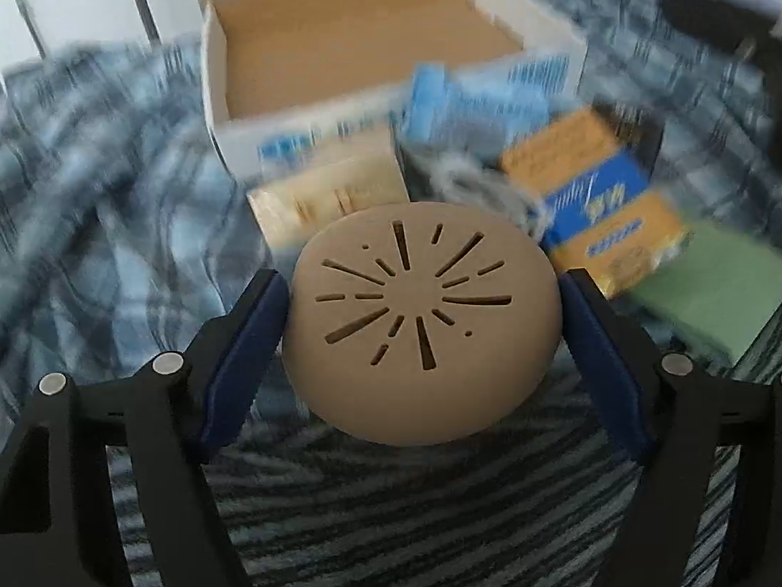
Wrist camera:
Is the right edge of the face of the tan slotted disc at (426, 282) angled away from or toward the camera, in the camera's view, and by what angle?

8° toward the camera

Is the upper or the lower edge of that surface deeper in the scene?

the upper edge

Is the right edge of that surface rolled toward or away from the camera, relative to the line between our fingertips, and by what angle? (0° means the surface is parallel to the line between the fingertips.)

7° toward the camera

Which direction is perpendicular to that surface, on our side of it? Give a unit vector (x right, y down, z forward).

(-0.16, -0.59, -0.79)

